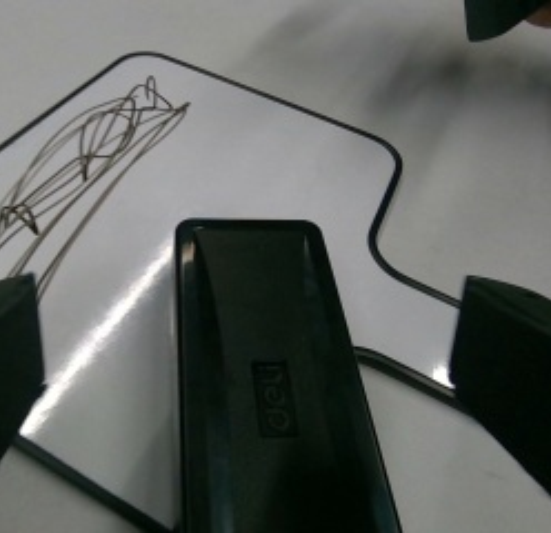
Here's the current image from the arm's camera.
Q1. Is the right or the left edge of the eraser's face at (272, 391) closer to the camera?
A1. The left edge

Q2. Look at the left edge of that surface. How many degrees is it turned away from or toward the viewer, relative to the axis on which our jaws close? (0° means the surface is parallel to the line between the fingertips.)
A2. 4 deg toward the viewer

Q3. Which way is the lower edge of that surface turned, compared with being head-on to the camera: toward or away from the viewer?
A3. Toward the viewer

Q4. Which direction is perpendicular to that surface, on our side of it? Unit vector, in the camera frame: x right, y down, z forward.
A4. (0.19, -0.61, -0.77)

